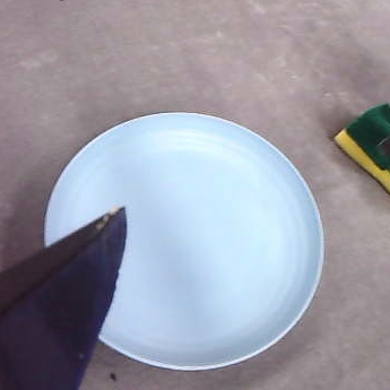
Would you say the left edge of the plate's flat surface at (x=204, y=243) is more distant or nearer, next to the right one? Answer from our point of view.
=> nearer
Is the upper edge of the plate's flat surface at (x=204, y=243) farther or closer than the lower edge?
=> farther
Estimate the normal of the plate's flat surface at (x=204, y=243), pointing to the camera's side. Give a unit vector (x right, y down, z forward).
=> x=0.16, y=-0.49, z=-0.85
